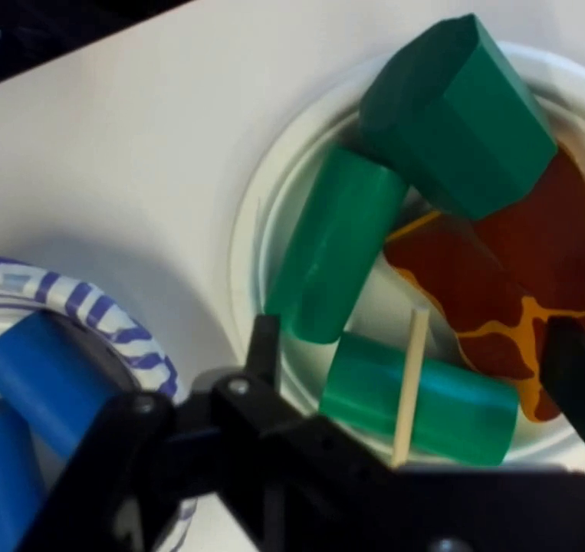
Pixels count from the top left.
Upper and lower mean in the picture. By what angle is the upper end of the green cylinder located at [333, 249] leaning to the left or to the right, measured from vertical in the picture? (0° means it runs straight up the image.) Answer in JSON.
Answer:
{"direction": "right", "degrees": 25}
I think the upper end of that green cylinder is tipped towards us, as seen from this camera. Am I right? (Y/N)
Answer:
Y
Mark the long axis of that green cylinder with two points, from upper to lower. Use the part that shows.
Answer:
[374, 161] and [293, 336]
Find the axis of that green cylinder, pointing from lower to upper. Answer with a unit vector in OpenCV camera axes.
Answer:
x=0.40, y=-0.89, z=-0.24
